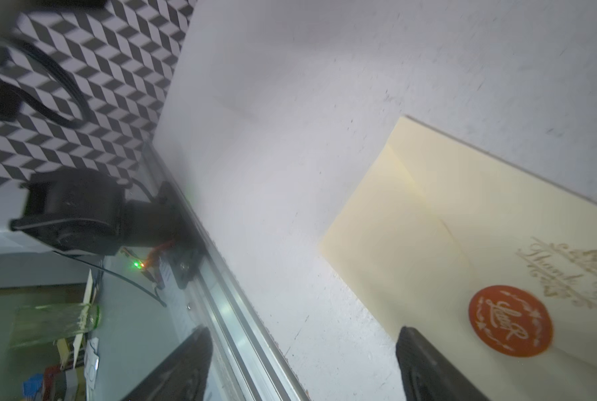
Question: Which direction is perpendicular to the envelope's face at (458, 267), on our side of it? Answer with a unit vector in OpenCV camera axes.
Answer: x=-0.61, y=-0.18, z=-0.77

